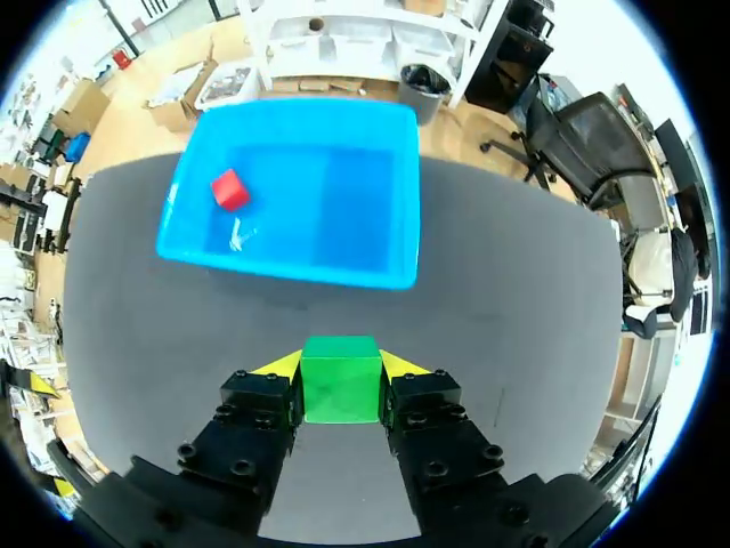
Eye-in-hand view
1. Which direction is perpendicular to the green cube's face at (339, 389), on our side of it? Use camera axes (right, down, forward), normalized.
x=0.09, y=-0.01, z=-1.00
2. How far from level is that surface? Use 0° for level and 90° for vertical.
6 deg
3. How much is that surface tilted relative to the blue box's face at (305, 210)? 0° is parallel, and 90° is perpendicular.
5 deg
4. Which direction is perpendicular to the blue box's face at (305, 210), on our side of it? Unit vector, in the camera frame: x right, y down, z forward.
x=0.06, y=-0.10, z=-0.99
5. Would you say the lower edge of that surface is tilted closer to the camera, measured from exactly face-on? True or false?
true
